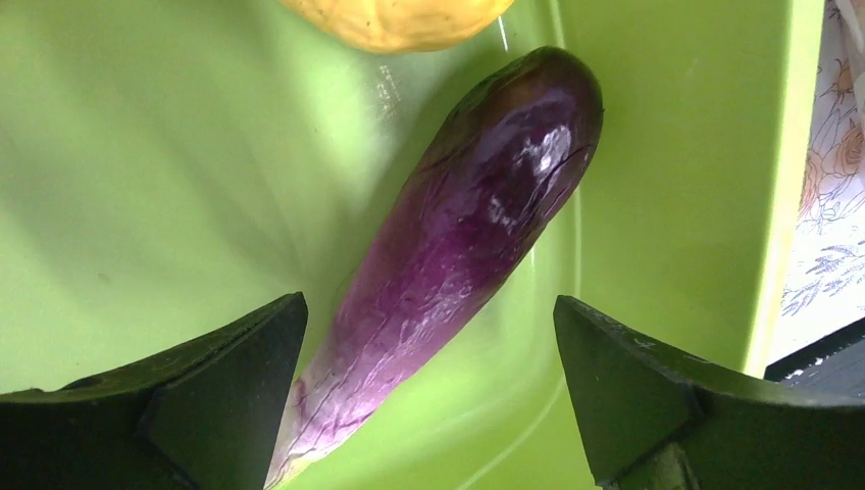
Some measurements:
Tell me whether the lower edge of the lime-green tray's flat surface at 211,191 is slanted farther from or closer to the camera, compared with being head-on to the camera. Farther.
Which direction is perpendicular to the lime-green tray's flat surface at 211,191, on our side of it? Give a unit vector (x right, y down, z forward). x=0.24, y=0.34, z=-0.91
